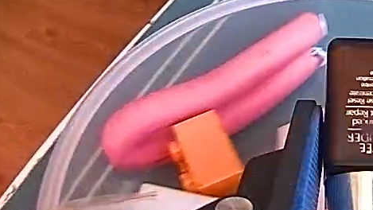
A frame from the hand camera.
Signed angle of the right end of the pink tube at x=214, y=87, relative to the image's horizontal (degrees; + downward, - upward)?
-30
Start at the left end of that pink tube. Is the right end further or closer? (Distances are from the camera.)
Further.
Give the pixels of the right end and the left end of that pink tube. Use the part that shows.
x=325, y=21 and x=103, y=151
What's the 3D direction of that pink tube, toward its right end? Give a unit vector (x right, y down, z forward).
(0.85, -0.50, 0.18)
